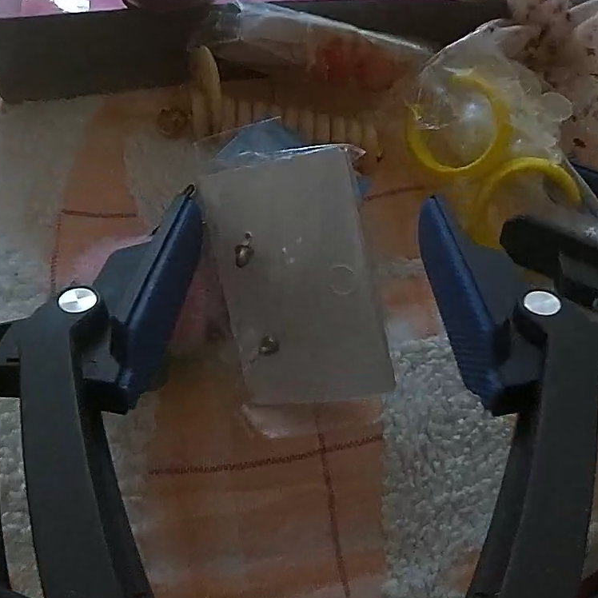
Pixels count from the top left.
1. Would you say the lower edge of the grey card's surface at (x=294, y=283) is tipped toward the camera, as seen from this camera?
No.
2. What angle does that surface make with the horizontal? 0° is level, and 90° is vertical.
35 degrees.
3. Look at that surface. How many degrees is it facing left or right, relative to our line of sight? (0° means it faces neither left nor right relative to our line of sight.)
9 degrees left.
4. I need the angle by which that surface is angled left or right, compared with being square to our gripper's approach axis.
10 degrees left.
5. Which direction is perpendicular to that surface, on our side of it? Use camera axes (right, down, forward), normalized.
(-0.15, 0.21, -0.97)
